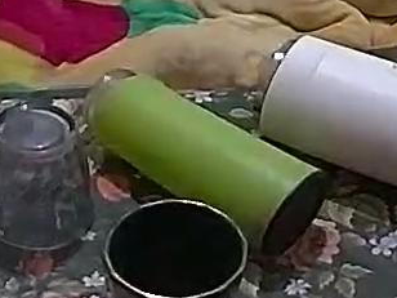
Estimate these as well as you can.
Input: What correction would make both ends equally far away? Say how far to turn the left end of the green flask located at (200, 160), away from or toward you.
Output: turn it toward me by 30 deg
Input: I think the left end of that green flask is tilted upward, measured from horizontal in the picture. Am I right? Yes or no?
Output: yes
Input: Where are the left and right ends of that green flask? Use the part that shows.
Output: (90, 93) and (312, 221)
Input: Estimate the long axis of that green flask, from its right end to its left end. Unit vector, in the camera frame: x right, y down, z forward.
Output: x=-0.74, y=-0.46, z=0.49
